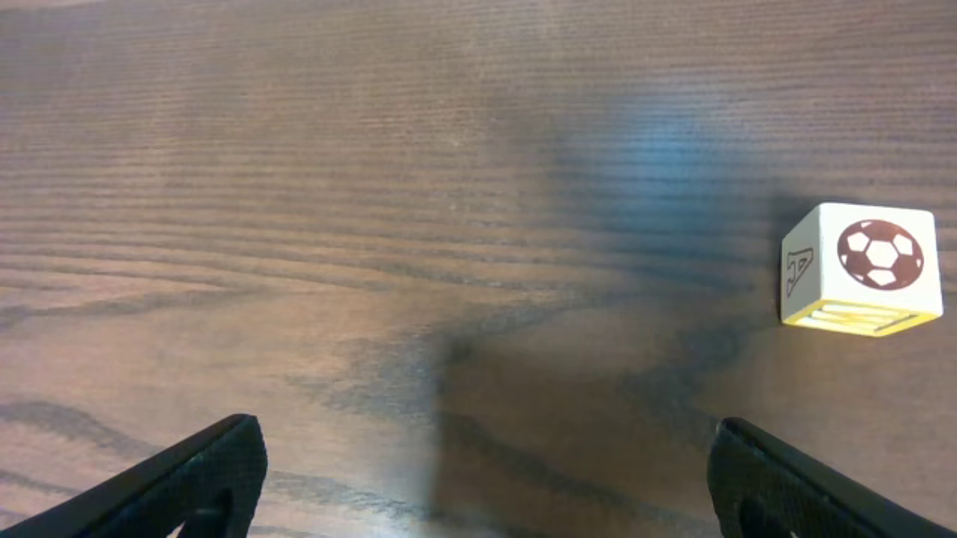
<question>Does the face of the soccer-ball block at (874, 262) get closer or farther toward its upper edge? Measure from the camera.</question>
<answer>Farther</answer>
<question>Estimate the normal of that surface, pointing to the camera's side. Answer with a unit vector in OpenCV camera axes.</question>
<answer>(-0.23, -0.31, -0.92)</answer>
